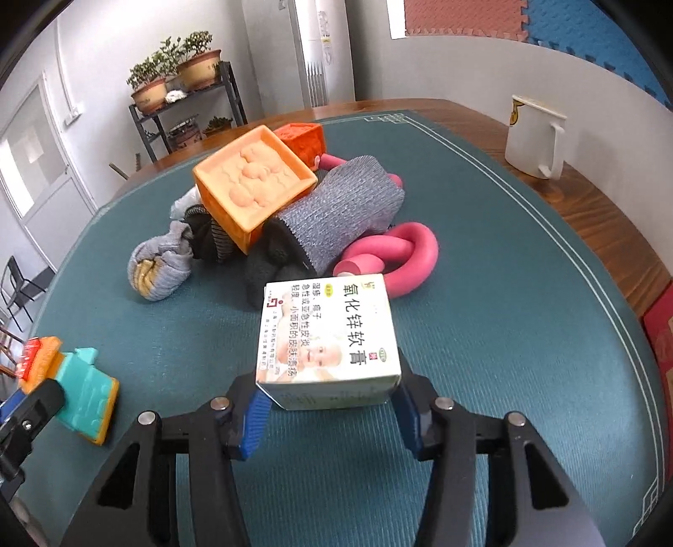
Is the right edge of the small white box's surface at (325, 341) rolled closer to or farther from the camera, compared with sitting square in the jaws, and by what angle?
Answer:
6° closer to the camera
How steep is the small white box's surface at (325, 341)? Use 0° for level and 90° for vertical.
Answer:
4°
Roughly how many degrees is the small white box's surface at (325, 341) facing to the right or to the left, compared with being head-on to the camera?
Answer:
7° to the left
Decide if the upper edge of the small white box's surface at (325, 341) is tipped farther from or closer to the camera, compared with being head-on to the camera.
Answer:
Farther from the camera
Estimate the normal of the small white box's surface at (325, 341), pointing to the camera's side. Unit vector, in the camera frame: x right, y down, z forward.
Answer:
(-0.08, -0.63, -0.77)
